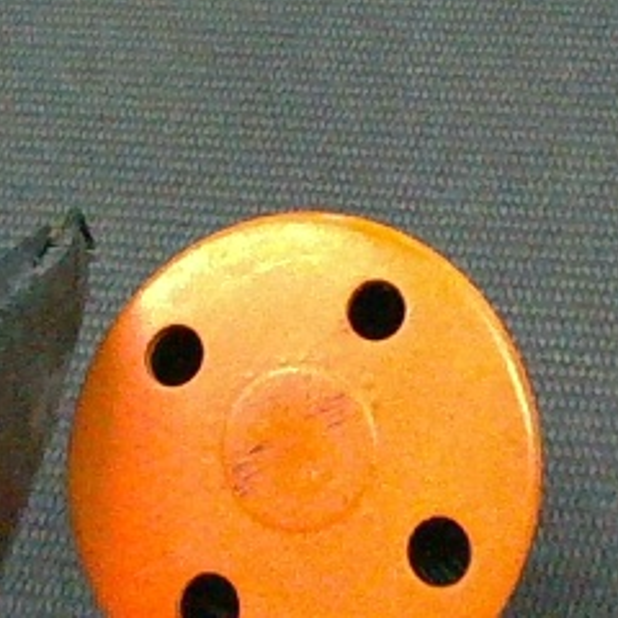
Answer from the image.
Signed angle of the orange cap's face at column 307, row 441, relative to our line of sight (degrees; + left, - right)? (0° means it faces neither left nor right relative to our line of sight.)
7
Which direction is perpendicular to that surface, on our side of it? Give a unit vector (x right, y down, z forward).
x=-0.12, y=-0.19, z=-0.97
